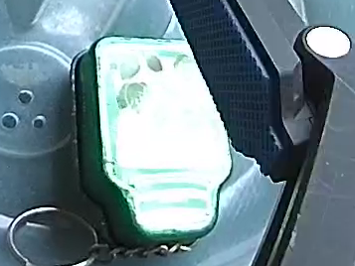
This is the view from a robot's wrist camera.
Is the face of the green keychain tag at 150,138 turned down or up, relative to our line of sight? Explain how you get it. Normal (right, down, forward): [0.34, -0.26, -0.91]
Result: up
